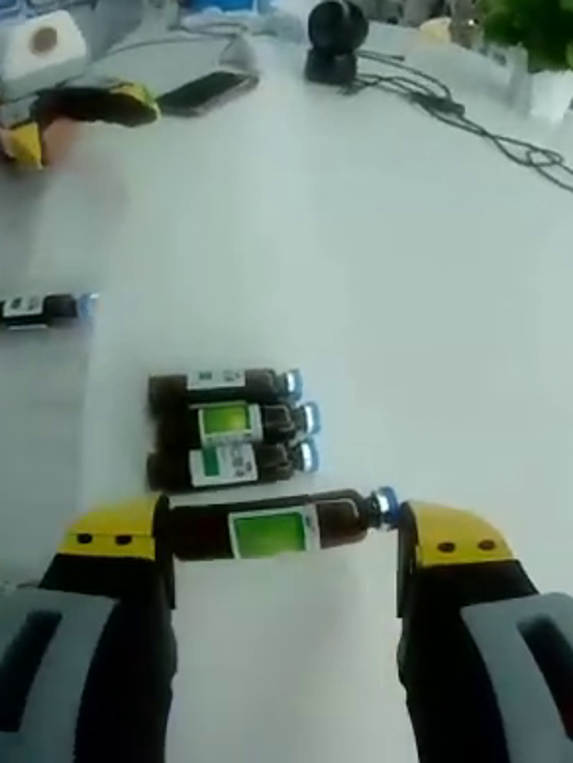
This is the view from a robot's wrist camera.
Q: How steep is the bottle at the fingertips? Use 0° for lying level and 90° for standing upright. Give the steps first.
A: Ends: right (398, 506); left (166, 537)
Axis, left to right (right, down, forward): x=0.98, y=-0.09, z=0.16
Up: x=0.09, y=-0.55, z=-0.83
Result: 1°.
